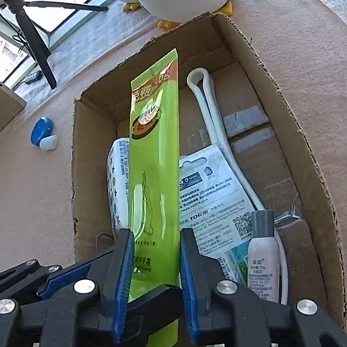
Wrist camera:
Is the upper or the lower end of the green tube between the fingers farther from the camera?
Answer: the upper end
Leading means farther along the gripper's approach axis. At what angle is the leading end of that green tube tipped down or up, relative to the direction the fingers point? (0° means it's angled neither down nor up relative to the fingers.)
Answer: up by 58 degrees
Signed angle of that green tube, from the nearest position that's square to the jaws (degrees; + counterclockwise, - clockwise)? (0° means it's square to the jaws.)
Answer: 1
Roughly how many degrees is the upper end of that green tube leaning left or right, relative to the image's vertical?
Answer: 0 degrees
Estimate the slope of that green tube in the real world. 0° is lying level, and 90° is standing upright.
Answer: 5 degrees
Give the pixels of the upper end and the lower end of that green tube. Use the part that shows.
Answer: (152, 49) and (154, 299)
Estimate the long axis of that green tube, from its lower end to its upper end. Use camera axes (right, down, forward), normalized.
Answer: (-0.03, -0.96, 0.27)
